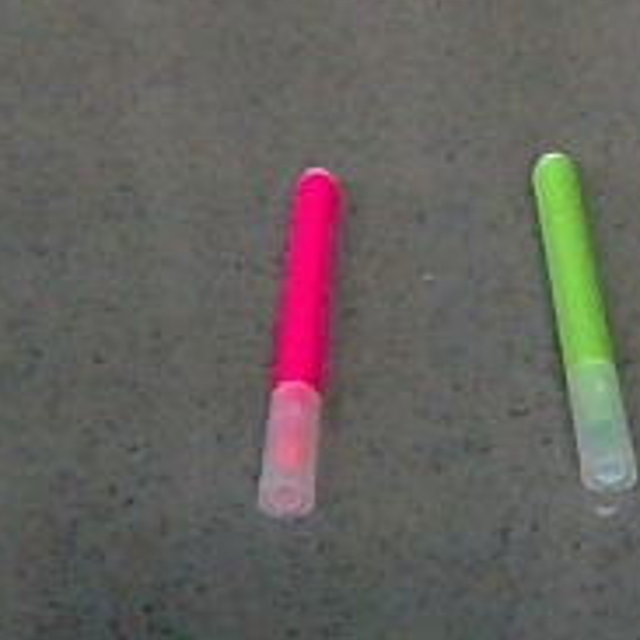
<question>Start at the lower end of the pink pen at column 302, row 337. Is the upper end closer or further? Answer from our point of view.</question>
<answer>further</answer>
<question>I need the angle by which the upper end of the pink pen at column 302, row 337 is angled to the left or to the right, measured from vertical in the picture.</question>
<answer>6 degrees right</answer>
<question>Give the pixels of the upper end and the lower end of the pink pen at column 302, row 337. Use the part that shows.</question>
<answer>column 319, row 169 and column 284, row 517</answer>
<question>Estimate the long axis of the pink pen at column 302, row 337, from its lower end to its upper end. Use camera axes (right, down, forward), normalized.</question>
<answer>x=0.06, y=-0.73, z=0.68</answer>
